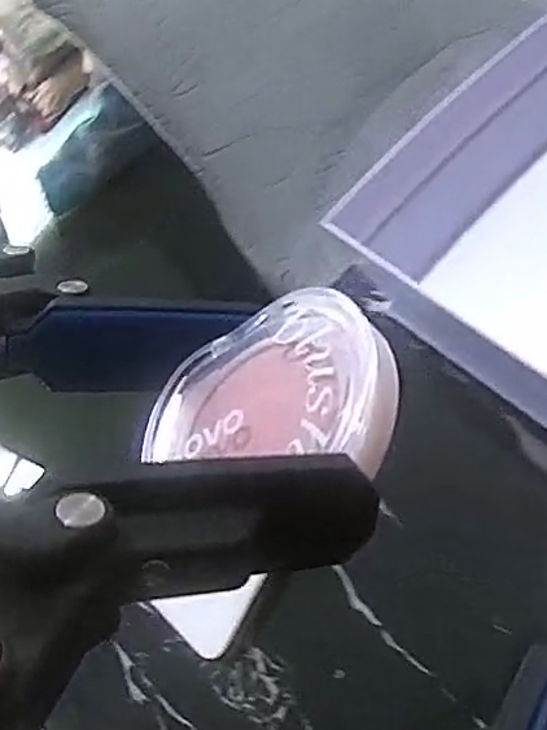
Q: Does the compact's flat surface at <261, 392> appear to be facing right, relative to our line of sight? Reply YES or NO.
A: NO
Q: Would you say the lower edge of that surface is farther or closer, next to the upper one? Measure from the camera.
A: Closer.
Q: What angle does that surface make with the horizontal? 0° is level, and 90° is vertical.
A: 2°.
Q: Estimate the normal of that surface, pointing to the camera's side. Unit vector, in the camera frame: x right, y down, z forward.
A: [-0.63, -0.47, -0.61]
